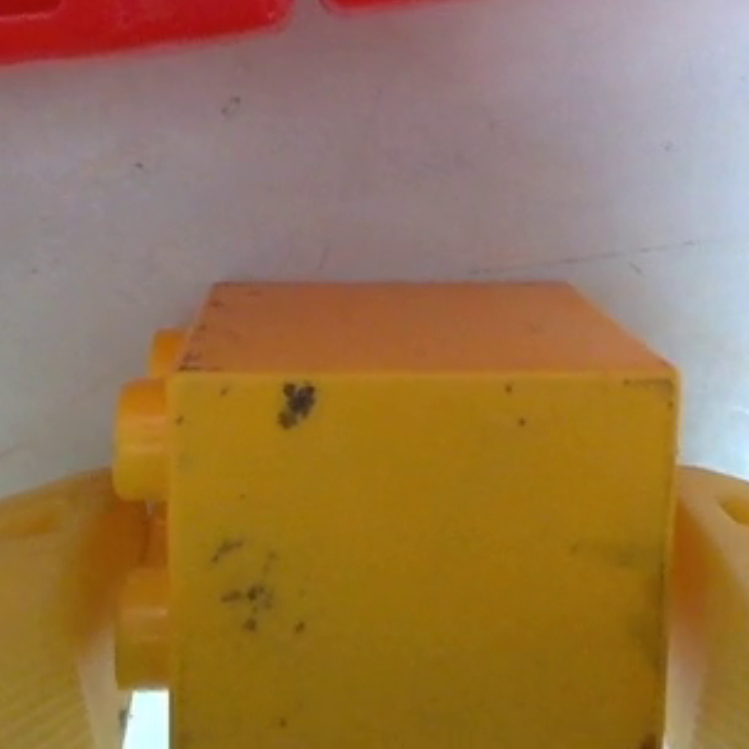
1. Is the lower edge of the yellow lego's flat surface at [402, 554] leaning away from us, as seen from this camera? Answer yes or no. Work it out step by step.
Normal (right, down, forward): x=0.06, y=0.25, z=-0.97
Result: Yes.
